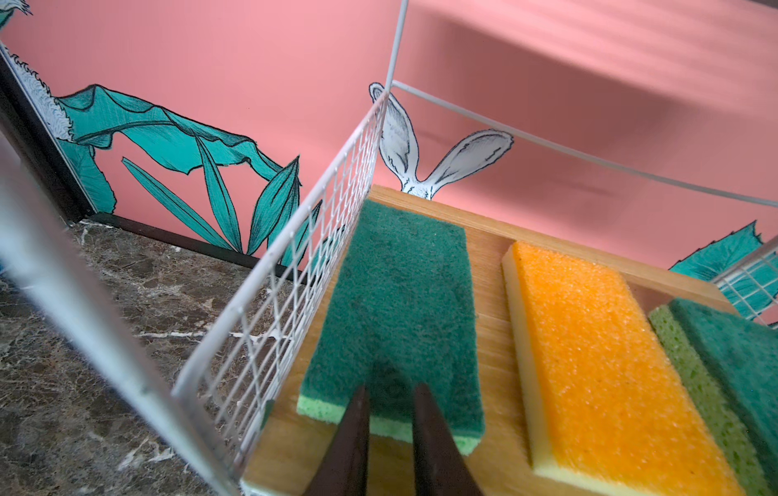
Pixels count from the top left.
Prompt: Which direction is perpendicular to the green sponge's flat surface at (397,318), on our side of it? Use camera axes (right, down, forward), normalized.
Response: [0.18, -0.69, -0.70]

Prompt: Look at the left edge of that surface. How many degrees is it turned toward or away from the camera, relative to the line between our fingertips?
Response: 10° toward.

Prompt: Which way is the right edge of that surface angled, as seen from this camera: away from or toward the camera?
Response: Away.

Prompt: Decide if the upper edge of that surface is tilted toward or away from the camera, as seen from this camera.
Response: Away.

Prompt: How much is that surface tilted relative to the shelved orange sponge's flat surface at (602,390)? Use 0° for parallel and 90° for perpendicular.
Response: 1°.

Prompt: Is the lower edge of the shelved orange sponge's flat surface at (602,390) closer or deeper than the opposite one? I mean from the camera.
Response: Closer.

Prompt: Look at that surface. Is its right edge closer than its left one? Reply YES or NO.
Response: NO

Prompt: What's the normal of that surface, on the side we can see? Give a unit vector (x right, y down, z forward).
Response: [0.16, -0.70, -0.70]

